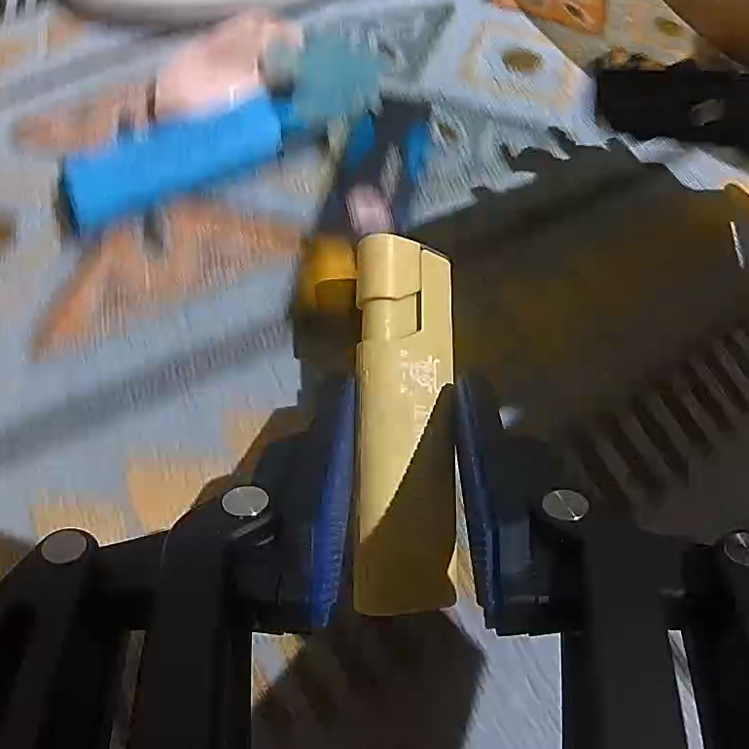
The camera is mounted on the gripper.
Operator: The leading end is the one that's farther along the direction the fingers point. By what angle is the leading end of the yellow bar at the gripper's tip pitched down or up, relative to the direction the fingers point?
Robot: Up by 47 degrees.
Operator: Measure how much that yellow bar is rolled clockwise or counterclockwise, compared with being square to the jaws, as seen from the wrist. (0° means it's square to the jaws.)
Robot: Counterclockwise by 1 degree.
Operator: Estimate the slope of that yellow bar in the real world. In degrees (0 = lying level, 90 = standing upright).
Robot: 8 degrees.
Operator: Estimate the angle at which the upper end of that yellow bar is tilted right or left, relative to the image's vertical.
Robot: Left by 1 degree.
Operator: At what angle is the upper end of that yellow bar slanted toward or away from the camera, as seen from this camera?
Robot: Away by 10 degrees.
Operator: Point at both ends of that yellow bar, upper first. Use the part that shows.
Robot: (402,233) and (408,616)
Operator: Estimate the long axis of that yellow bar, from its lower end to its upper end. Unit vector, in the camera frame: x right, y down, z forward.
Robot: [0.00, -0.97, 0.24]
